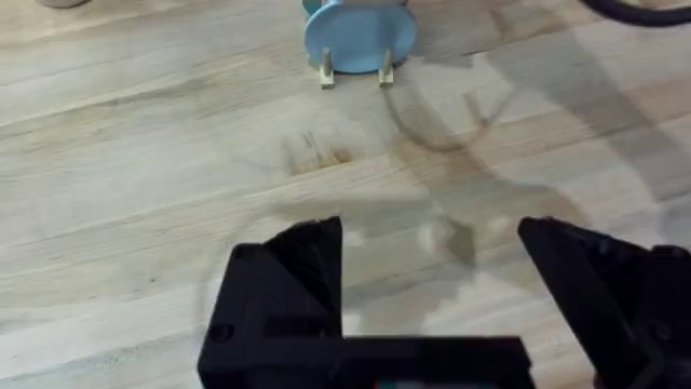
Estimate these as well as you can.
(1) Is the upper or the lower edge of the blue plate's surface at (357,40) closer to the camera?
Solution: The upper edge.
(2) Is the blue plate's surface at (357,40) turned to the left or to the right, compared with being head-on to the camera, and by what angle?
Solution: 5° to the right.
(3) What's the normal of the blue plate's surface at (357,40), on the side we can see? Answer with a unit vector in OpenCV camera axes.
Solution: [0.04, 0.96, -0.28]
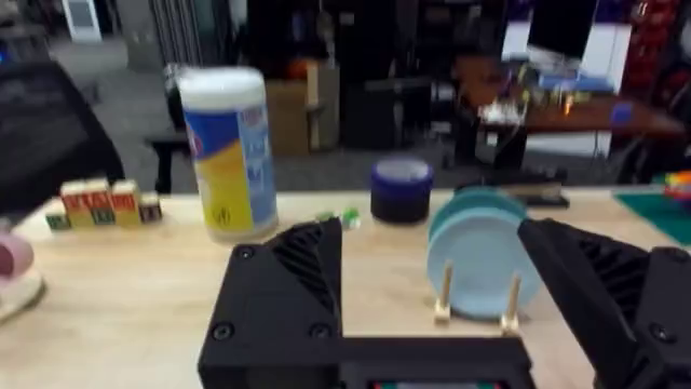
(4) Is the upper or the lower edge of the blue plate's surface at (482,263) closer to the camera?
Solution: The upper edge.
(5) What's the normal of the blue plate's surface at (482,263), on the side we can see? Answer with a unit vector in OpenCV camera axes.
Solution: [-0.18, 0.26, -0.95]
